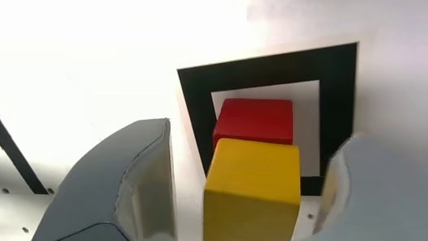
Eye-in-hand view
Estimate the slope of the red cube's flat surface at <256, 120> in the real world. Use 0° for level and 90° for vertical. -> 88 degrees
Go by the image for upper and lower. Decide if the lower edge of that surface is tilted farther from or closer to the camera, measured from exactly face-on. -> closer
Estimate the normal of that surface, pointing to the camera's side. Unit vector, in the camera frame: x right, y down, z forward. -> x=-0.06, y=-0.83, z=-0.55
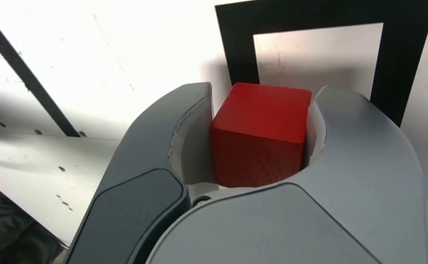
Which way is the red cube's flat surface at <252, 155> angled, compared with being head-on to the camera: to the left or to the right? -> left
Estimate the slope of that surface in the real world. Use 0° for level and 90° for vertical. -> 10 degrees
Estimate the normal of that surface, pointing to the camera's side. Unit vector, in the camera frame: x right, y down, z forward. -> x=-0.35, y=0.57, z=-0.75
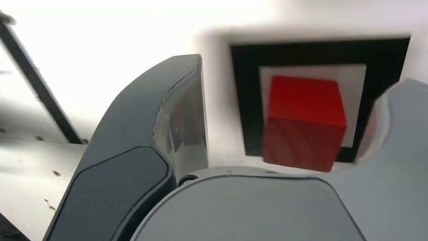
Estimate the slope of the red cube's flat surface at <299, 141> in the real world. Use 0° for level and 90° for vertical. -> 2 degrees
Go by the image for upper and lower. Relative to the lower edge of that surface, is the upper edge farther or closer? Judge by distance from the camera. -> closer
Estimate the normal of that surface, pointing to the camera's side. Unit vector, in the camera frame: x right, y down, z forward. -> x=-0.21, y=0.67, z=-0.71
